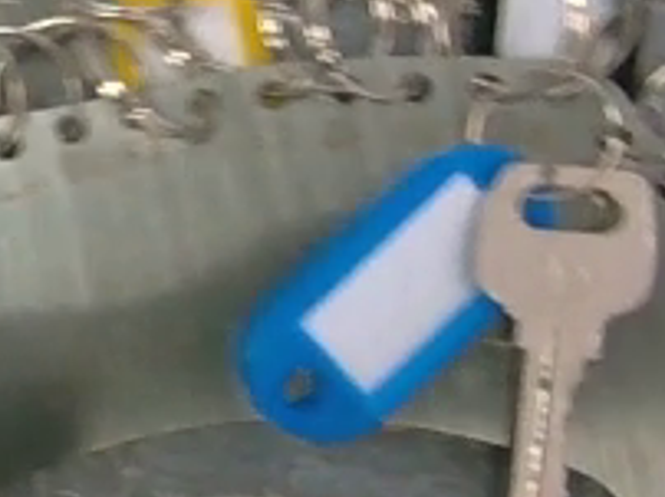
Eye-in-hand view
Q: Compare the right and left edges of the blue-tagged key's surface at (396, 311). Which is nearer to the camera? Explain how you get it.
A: Normal (right, down, forward): (0.49, -0.03, -0.87)
Result: Left.
